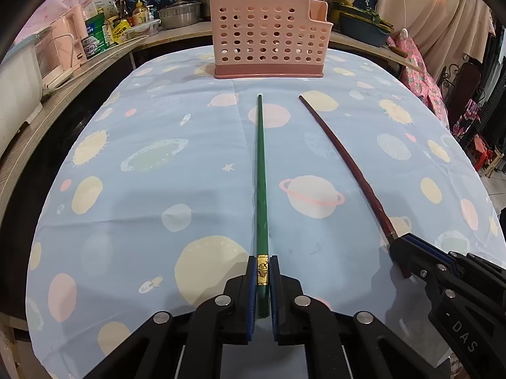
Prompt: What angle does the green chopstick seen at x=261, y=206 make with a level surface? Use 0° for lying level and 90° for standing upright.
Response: 1°.

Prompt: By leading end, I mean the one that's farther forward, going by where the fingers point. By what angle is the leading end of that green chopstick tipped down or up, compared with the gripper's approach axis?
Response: 44° up.

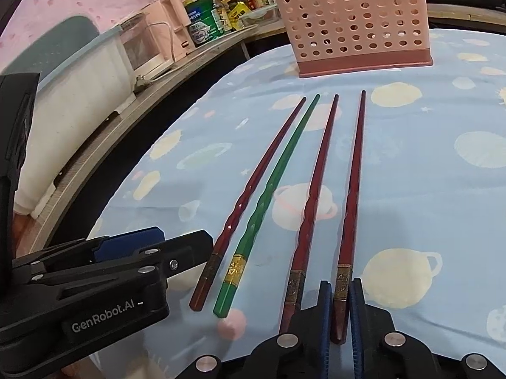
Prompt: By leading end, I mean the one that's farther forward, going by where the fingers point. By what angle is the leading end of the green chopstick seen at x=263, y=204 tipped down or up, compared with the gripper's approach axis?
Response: 41° up.

